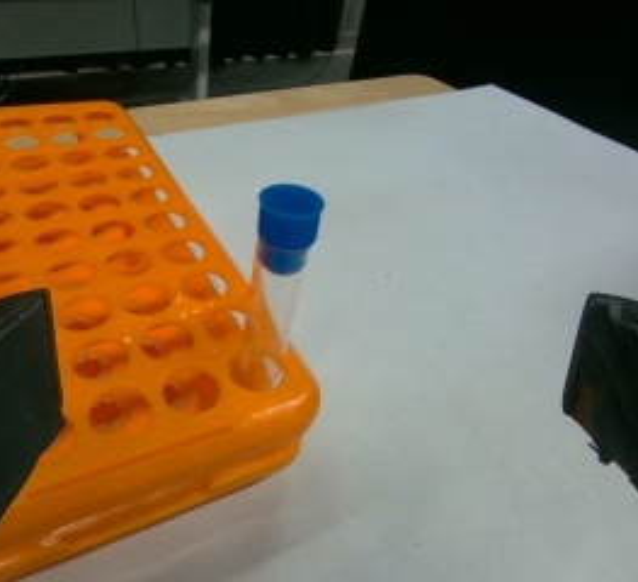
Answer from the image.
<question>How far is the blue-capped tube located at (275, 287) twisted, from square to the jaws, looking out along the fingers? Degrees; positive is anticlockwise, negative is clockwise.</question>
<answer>-7</answer>
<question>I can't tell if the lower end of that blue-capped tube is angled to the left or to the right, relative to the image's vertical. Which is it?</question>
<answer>left</answer>
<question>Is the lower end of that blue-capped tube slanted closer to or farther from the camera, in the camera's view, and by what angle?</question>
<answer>farther by 46°</answer>
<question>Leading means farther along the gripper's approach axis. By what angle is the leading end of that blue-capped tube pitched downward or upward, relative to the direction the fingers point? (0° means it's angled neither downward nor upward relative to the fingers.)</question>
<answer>down by 62°</answer>
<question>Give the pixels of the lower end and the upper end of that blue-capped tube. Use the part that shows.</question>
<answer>(256, 389) and (294, 184)</answer>
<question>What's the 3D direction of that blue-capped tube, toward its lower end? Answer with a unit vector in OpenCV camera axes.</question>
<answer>[-0.19, 0.70, 0.69]</answer>
